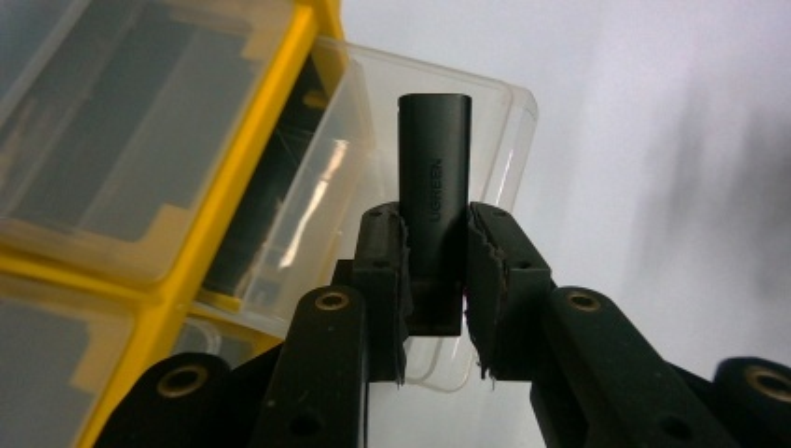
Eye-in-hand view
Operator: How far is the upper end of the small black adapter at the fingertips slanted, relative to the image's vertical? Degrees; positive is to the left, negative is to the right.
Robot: 2
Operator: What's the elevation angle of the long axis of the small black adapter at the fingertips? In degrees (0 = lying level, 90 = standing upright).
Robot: 35°
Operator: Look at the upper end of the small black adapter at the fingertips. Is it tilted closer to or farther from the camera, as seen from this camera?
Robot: closer
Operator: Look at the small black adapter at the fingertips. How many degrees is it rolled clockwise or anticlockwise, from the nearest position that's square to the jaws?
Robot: 4° anticlockwise
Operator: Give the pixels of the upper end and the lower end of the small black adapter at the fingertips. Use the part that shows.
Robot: (430, 93) and (441, 336)
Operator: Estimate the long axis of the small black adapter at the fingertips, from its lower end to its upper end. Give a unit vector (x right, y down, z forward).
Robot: [-0.07, -0.96, -0.27]
